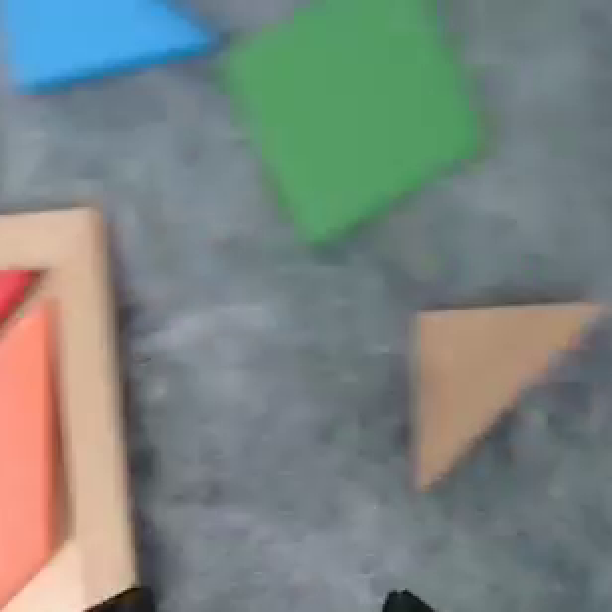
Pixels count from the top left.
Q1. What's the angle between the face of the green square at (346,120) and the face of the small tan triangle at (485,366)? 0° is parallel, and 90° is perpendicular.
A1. 3 degrees.

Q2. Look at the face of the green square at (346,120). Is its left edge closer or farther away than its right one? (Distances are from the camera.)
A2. Closer.

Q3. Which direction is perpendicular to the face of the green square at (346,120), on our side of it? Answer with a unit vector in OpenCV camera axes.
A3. [0.15, -0.01, -0.99]

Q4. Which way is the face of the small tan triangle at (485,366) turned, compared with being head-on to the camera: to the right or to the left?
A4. Right.

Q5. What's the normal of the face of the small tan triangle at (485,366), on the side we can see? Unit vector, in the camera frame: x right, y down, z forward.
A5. [0.10, 0.01, -0.99]

